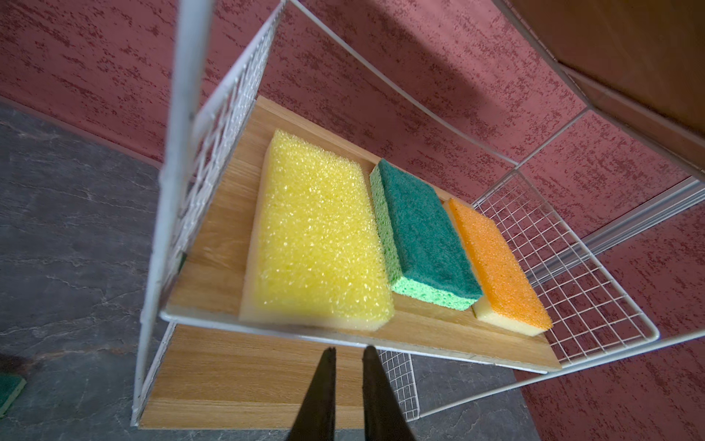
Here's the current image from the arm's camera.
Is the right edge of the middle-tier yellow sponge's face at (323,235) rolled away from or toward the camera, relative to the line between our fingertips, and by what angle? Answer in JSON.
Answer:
{"direction": "away", "degrees": 28}
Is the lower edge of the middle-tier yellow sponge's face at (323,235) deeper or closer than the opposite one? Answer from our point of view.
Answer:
closer
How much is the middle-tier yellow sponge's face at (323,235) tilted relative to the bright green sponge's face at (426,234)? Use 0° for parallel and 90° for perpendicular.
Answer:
2 degrees
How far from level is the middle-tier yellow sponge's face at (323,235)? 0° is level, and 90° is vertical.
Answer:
3 degrees
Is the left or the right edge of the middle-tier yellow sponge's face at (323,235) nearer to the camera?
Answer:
the left edge
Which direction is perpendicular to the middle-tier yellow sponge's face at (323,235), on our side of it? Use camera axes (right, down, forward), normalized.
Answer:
x=0.49, y=-0.62, z=-0.61
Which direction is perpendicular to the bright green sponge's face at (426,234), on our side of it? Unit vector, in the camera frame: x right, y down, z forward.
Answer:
x=0.52, y=-0.61, z=-0.59
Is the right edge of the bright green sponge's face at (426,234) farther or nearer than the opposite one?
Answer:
farther
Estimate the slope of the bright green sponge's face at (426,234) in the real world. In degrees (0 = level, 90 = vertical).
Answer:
1 degree
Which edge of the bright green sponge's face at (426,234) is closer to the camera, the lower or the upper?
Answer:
the lower edge
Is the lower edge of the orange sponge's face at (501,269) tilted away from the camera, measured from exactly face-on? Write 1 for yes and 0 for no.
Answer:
0
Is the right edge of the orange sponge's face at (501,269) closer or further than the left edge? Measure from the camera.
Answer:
further
